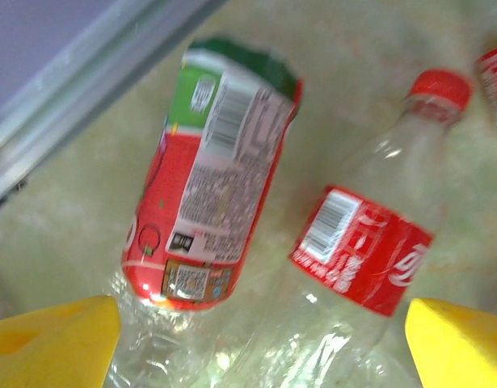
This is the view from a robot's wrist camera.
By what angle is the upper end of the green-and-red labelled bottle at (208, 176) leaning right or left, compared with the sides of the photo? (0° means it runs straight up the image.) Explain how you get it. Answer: Ends: upper (251, 46); lower (167, 306)
Result: Right by 18 deg.
